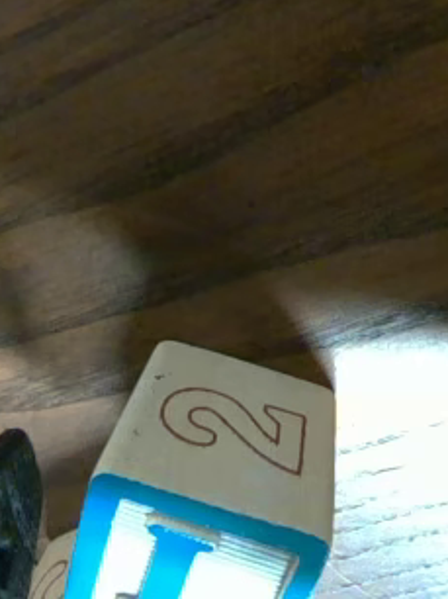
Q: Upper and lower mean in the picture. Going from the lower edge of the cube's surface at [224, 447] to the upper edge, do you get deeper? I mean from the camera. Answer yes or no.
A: Yes.
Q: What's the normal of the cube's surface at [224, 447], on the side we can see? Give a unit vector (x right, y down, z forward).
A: x=0.24, y=-0.81, z=-0.53
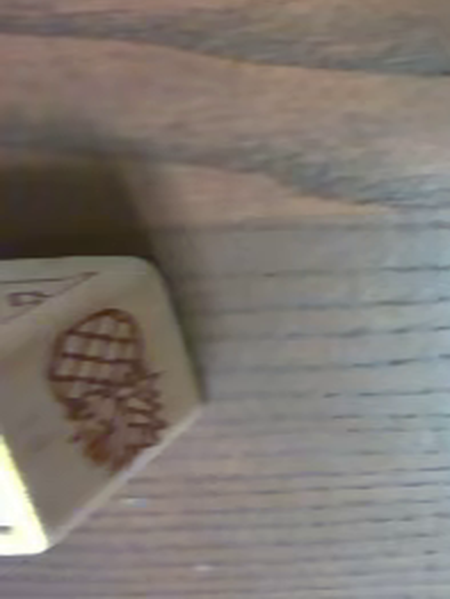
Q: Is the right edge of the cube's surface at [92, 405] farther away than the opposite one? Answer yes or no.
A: Yes.
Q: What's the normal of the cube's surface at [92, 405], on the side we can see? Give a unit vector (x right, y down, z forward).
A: x=0.80, y=0.01, z=-0.61
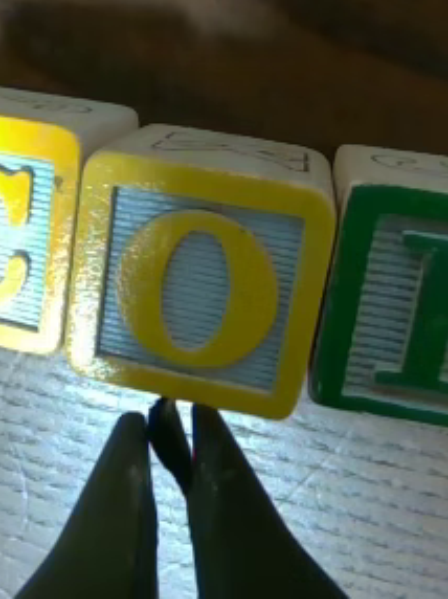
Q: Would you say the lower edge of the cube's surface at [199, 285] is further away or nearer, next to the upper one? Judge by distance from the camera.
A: Further away.
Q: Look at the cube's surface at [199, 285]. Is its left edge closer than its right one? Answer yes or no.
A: No.
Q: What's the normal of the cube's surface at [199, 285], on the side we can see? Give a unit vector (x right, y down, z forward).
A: x=-0.11, y=0.35, z=-0.93
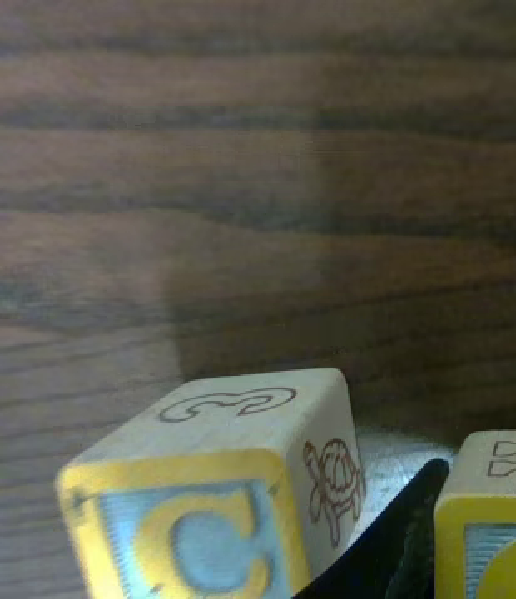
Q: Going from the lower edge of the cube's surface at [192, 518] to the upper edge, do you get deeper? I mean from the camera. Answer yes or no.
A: No.
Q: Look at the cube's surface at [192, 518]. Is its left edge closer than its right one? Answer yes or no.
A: No.
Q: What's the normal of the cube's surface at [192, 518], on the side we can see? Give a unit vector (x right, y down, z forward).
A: x=-0.40, y=0.17, z=-0.90
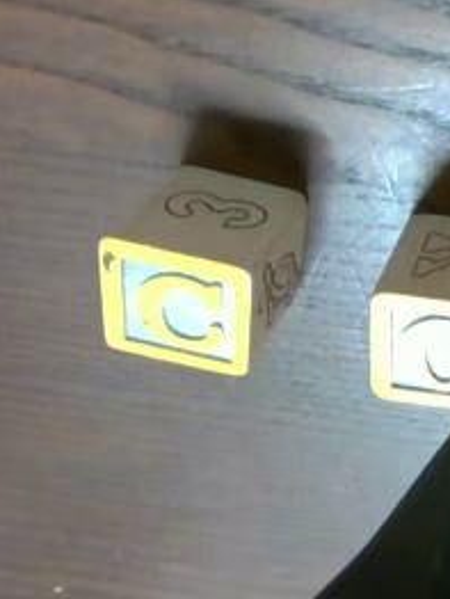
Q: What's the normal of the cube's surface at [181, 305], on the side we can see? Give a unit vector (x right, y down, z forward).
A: x=-0.40, y=0.61, z=-0.69
